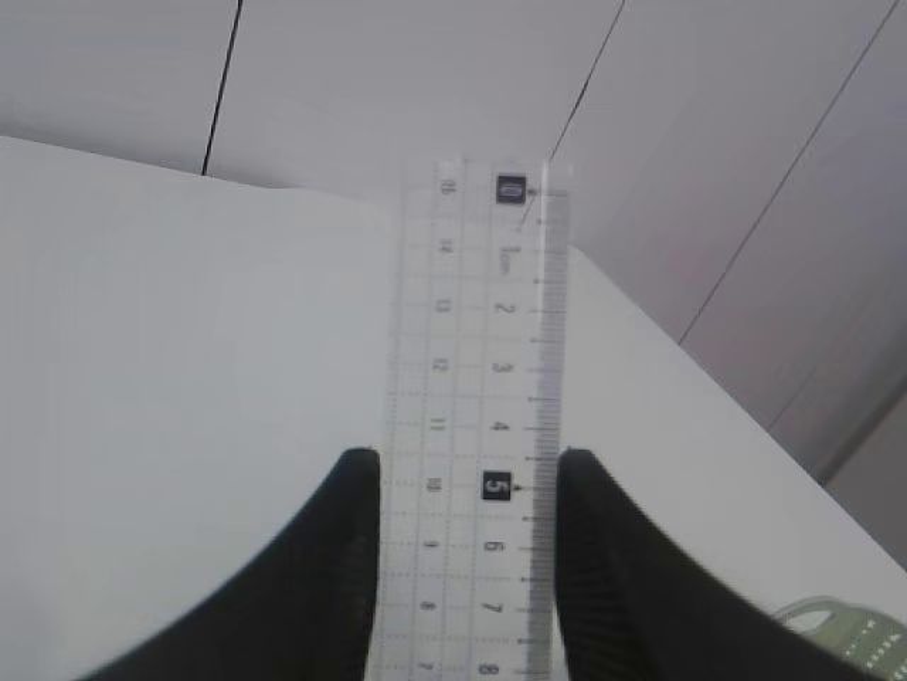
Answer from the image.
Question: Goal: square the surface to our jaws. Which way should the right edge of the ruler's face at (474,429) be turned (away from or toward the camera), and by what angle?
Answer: Turn it 1 degree away from the camera

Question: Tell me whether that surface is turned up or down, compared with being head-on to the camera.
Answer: Down

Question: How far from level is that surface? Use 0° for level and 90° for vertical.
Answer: 67 degrees

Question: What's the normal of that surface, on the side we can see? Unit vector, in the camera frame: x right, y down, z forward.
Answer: [-0.02, 0.10, -1.00]

